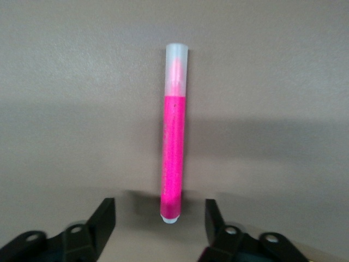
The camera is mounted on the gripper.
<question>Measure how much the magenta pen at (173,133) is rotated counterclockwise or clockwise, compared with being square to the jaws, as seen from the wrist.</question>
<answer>3° clockwise.</answer>
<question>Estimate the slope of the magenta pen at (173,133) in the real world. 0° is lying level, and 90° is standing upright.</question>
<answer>4°.</answer>
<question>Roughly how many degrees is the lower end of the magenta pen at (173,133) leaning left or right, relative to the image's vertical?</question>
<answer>2° left.</answer>
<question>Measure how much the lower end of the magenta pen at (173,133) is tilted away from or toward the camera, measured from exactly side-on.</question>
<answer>7° away.</answer>
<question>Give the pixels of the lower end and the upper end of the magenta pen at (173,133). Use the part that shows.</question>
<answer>(169,223) and (177,43)</answer>
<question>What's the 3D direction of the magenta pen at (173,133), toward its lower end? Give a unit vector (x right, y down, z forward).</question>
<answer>[-0.04, 1.00, 0.09]</answer>
